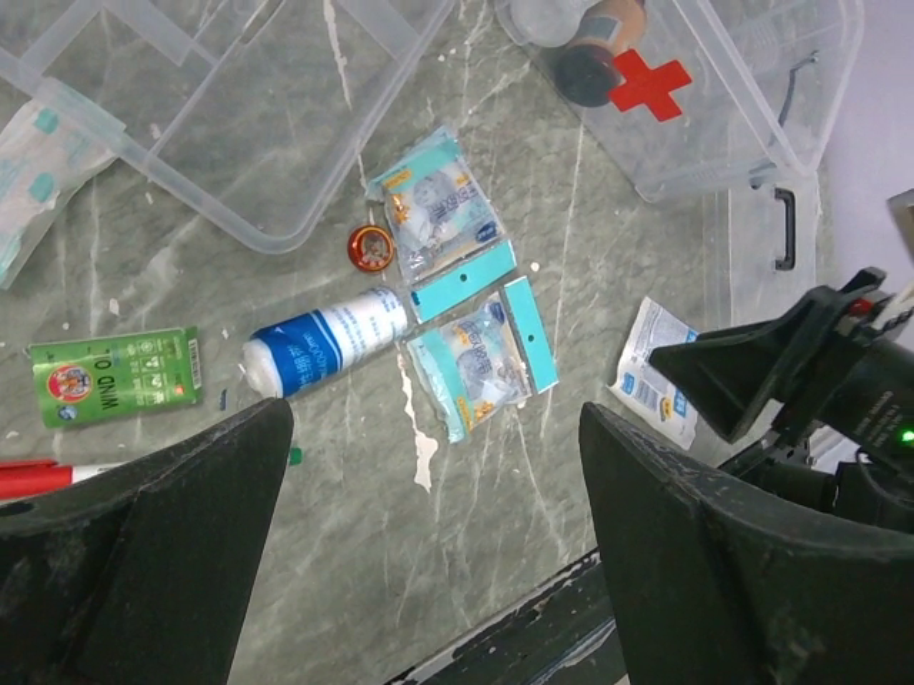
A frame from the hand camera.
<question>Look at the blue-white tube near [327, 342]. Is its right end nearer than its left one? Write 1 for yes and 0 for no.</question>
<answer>0</answer>
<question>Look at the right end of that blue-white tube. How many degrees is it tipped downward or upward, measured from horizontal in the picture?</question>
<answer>25° up</answer>
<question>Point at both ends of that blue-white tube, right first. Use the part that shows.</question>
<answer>[403, 307] and [247, 379]</answer>
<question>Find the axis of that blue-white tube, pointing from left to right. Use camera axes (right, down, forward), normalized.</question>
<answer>[0.75, -0.40, 0.52]</answer>
